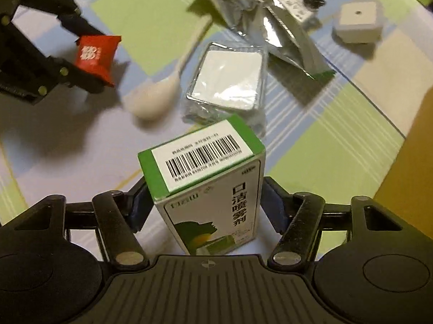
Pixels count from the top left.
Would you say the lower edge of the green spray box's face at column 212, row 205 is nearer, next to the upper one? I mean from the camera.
no

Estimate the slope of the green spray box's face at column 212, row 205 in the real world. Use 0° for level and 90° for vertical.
62°

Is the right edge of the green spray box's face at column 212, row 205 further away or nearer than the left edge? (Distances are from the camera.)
further away

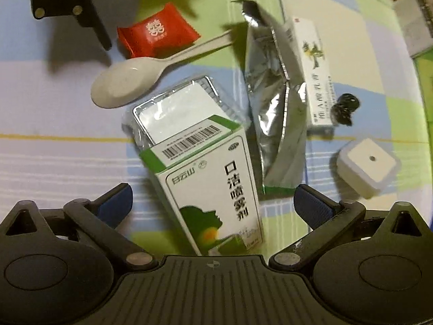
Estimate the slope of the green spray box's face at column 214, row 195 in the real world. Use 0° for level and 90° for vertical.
31°

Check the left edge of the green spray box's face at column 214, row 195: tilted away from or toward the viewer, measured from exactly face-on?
toward

